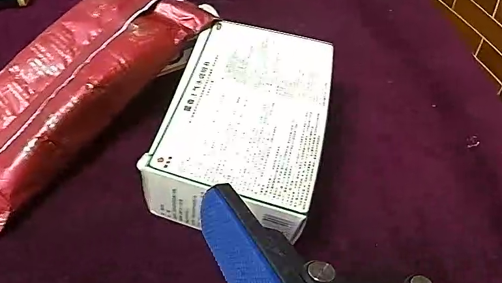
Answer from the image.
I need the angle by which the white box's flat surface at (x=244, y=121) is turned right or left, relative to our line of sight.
7 deg right
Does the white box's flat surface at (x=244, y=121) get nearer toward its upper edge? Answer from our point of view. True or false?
false
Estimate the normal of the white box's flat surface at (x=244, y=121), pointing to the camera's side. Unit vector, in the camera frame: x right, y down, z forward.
(0.11, -0.57, -0.81)
